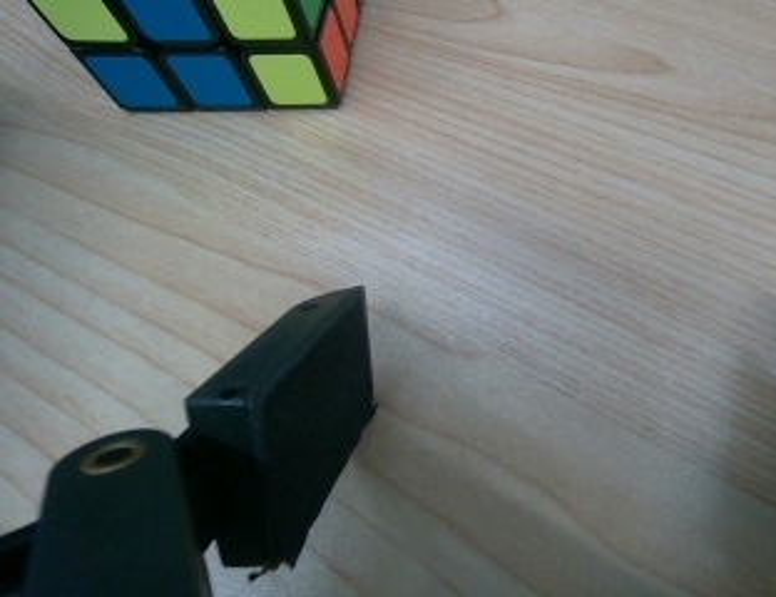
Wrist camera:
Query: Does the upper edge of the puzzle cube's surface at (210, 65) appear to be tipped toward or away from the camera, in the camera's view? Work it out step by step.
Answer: Normal (right, down, forward): (-0.10, 0.89, -0.45)
Result: toward the camera
